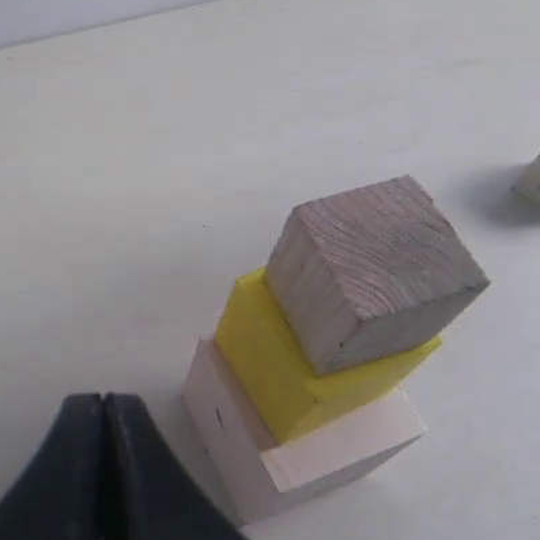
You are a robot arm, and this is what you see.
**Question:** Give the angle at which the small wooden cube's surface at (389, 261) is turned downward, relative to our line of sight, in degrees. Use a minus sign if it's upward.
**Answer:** -33

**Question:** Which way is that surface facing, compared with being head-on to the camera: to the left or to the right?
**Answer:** right

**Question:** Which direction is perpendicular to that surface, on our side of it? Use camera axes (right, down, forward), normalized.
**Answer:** [0.24, -0.50, -0.83]

